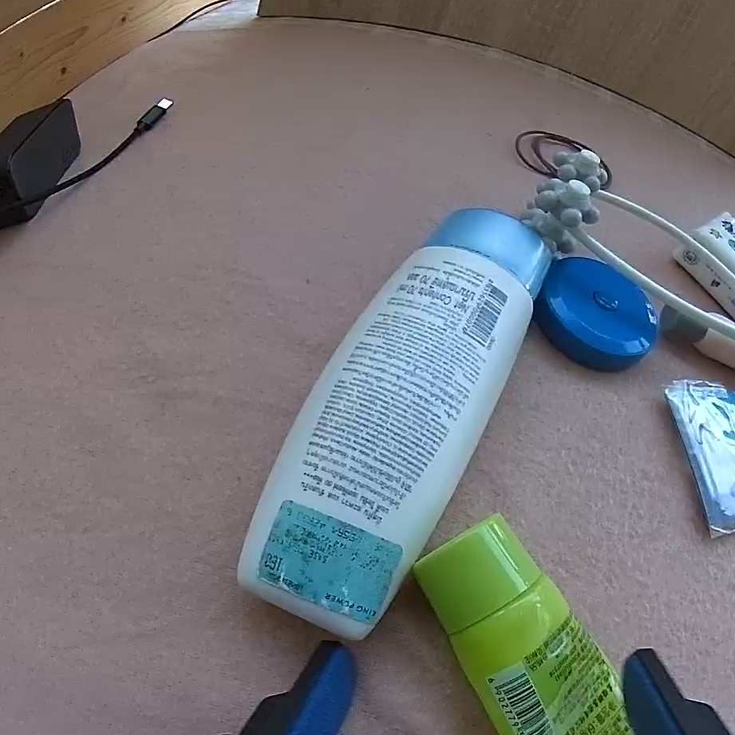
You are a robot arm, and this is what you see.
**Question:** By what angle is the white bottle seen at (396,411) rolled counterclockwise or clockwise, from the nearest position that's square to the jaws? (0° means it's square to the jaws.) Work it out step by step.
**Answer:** Ends: upper (505,212); lower (304,620)
Axis, lower to upper (right, down, forward): (0.42, -0.78, 0.46)
Fingers: (0.23, 0.04, 0.97)
Result: 23 deg clockwise

